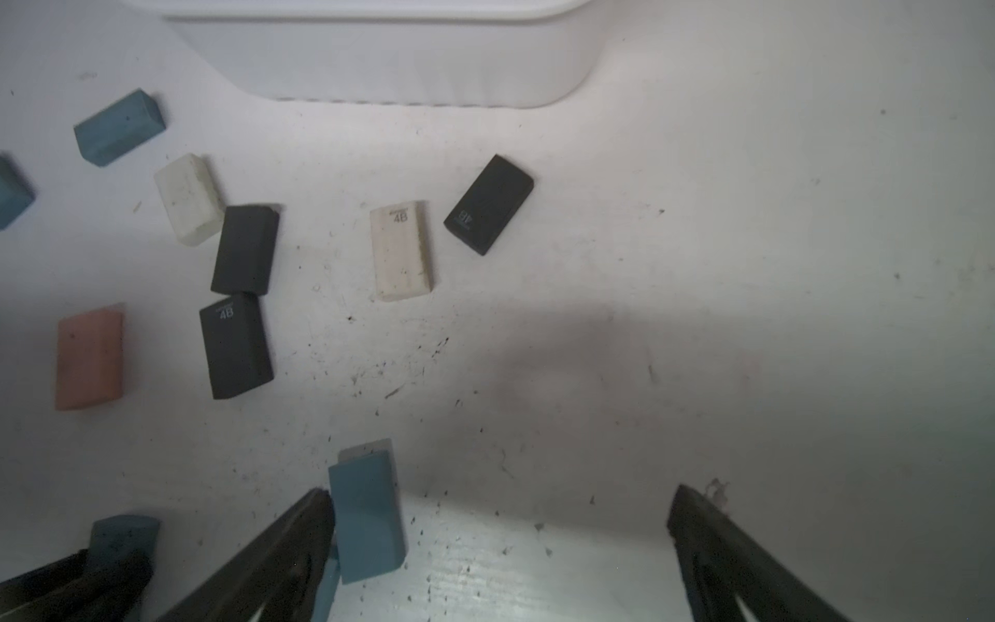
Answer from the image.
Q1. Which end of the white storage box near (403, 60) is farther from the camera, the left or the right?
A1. The left end

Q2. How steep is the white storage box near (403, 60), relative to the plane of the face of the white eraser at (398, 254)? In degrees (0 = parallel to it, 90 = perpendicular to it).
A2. 1°

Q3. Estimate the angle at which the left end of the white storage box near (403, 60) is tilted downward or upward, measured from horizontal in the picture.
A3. Upward by 2°

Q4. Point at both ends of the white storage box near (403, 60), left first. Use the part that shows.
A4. (147, 53) and (603, 65)

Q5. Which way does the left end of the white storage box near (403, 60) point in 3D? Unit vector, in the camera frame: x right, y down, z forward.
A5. x=-0.99, y=-0.07, z=0.07

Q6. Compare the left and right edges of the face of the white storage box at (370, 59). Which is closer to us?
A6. The right edge

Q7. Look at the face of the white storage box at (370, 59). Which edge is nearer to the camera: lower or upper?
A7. The upper edge

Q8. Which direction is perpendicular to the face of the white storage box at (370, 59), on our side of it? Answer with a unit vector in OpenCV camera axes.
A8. x=-0.09, y=1.00, z=-0.04

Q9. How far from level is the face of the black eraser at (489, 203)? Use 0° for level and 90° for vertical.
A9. 4°

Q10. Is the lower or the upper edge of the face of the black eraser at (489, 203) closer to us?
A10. The lower edge

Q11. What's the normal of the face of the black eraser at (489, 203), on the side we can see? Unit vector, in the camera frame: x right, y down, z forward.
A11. x=-0.03, y=-0.19, z=-0.98

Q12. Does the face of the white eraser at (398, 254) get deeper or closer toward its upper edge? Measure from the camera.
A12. Deeper

